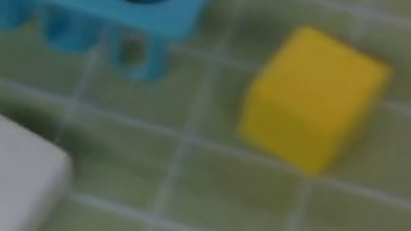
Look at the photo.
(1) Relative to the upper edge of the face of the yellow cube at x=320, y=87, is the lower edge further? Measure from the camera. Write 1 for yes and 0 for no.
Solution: 0
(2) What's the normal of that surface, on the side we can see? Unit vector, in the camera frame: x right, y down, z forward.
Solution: x=0.11, y=-0.50, z=-0.86
